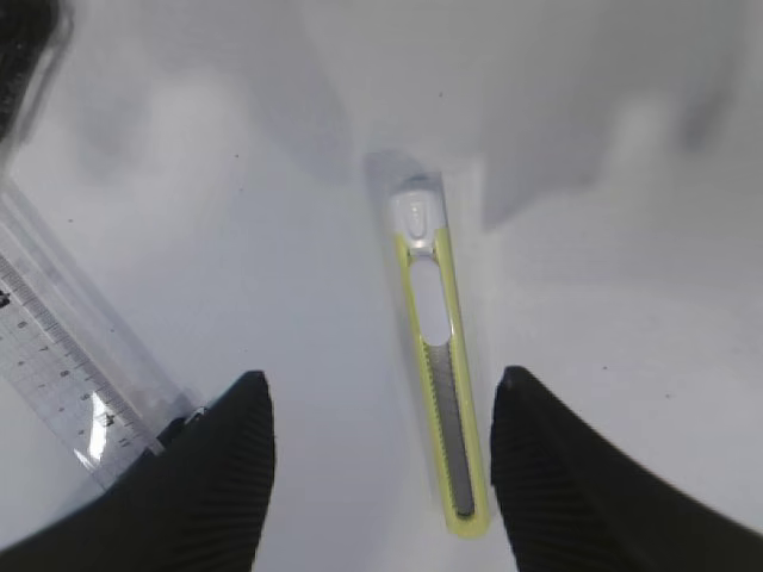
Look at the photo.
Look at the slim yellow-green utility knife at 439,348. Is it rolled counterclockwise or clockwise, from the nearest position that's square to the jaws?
Counterclockwise
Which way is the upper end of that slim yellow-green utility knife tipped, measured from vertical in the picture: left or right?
Left
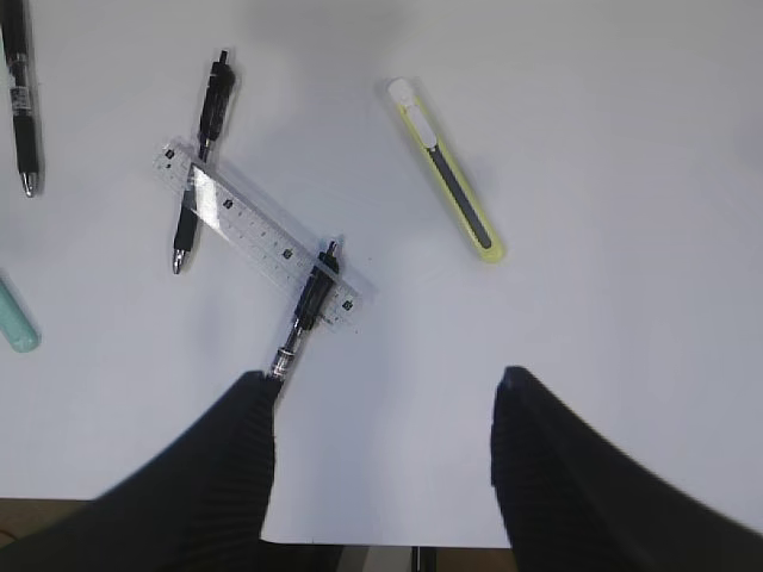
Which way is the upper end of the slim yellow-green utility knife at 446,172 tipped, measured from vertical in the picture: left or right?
Left
